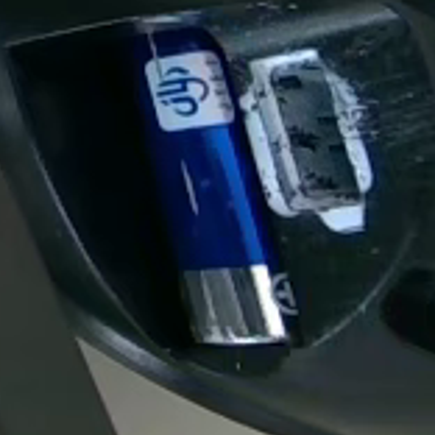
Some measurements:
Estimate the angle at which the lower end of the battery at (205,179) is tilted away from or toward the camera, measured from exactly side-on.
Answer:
away from the camera by 6°
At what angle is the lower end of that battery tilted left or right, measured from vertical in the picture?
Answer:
right by 11°
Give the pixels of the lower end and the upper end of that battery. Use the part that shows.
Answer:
(239,344) and (174,26)
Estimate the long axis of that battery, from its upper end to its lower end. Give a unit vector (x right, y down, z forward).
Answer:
x=0.11, y=0.98, z=0.14
